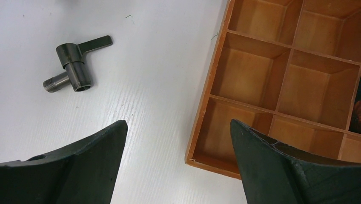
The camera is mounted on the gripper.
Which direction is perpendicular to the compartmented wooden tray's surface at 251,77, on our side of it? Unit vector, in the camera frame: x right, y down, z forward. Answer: (-0.03, -0.07, -1.00)
